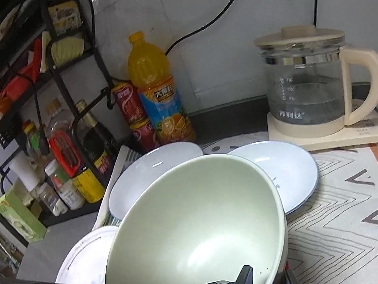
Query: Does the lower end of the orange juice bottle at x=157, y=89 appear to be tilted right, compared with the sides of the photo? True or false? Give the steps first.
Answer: Ends: lower x=181, y=146; upper x=136, y=32
Result: true
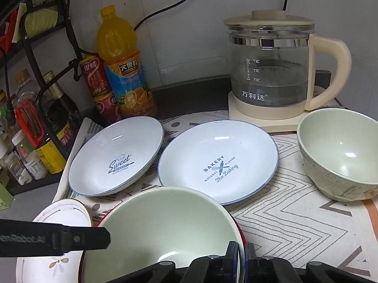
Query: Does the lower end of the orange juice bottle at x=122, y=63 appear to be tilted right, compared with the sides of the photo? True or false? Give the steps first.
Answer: Ends: lower x=142, y=121; upper x=107, y=6
Result: true
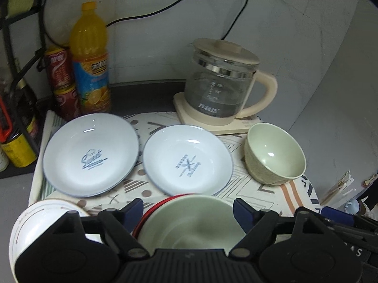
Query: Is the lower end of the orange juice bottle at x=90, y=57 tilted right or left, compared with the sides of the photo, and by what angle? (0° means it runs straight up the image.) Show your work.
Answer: Ends: lower x=97, y=114; upper x=89, y=1
Result: right by 4°
